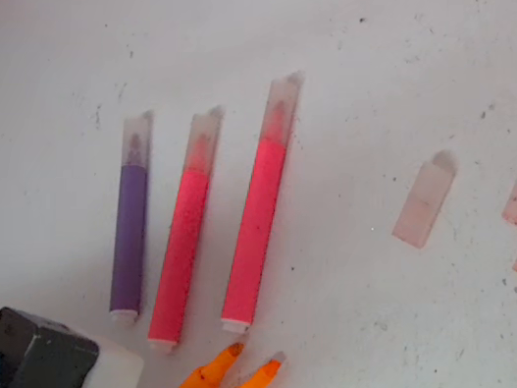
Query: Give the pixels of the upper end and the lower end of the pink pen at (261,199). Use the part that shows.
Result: (288,71) and (233,332)
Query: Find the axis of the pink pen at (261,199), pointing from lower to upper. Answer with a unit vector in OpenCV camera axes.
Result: [0.20, -0.94, 0.28]
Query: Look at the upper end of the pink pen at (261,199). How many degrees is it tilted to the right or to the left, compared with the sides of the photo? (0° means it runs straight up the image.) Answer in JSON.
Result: {"direction": "right", "degrees": 12}
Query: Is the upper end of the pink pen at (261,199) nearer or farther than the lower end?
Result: farther
